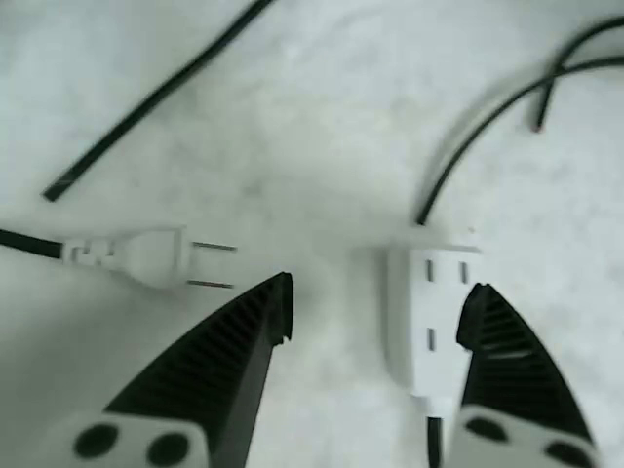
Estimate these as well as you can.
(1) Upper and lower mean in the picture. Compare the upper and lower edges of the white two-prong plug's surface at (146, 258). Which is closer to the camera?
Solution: Lower.
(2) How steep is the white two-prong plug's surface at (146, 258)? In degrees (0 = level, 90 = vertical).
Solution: 5 deg.
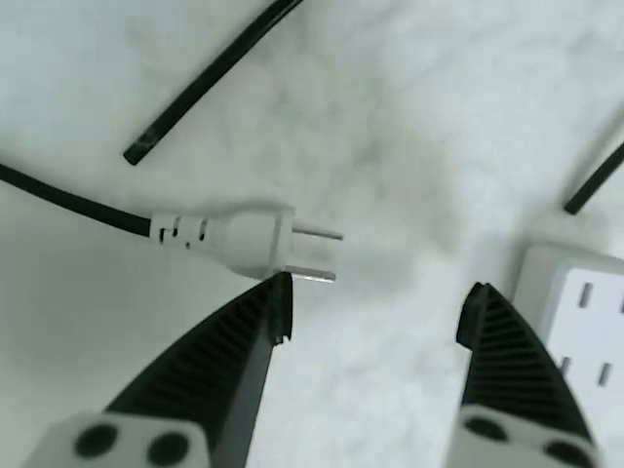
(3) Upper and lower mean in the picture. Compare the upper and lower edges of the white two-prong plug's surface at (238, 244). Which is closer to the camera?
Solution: Upper.
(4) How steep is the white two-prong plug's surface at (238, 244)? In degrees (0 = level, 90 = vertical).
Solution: 1 deg.
